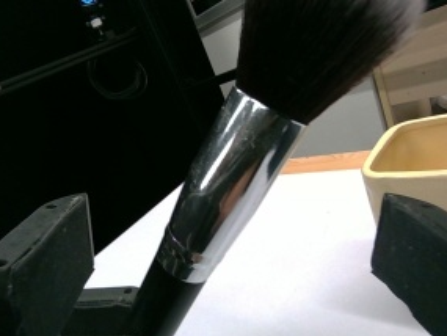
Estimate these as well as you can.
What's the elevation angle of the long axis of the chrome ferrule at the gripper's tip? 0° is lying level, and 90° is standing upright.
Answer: 41°.
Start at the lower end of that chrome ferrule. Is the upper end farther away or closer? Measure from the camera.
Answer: Closer.
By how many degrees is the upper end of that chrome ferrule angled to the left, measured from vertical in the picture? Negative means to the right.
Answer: -28
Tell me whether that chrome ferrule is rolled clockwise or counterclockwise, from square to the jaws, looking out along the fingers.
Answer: Clockwise.
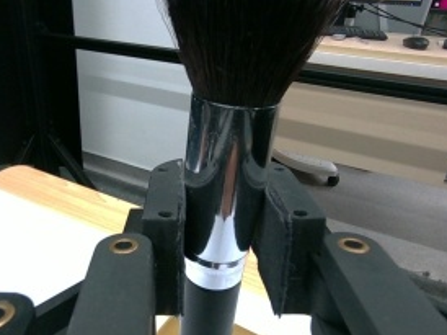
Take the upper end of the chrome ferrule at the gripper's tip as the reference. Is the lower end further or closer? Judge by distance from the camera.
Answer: Further.
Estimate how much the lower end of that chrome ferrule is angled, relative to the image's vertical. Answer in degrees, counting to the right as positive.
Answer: -8
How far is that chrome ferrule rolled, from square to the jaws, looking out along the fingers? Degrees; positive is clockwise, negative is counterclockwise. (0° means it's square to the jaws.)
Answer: 5
